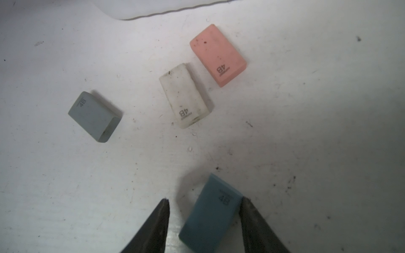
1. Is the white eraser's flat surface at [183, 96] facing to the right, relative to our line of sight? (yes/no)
No
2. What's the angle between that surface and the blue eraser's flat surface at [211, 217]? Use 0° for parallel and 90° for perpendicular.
0 degrees
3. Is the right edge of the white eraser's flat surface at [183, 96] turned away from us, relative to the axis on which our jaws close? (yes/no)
No
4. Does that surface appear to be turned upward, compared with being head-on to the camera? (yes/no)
Yes
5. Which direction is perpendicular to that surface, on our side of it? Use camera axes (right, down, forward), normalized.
(-0.19, -0.17, -0.97)
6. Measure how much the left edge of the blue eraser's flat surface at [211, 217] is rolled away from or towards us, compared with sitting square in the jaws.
Away by 11 degrees
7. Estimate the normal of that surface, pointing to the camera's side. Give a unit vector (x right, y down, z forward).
(-0.20, -0.16, -0.97)
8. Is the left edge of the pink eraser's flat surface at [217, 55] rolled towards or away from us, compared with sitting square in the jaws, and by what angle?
Away by 12 degrees
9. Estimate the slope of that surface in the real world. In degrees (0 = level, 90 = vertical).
2 degrees
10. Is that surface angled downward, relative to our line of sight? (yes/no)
No
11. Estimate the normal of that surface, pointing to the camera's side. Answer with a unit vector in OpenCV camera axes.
(-0.21, -0.15, -0.97)
